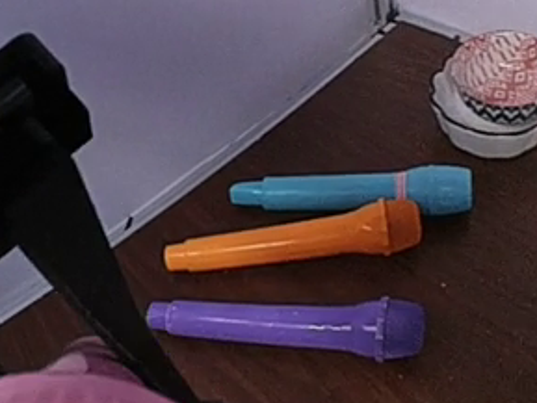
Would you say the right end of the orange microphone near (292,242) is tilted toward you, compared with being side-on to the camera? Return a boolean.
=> True
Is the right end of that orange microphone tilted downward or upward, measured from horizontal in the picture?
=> Up.
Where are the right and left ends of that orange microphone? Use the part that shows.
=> (420,221) and (164,258)
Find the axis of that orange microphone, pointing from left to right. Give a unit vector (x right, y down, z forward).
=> [0.97, -0.14, -0.18]
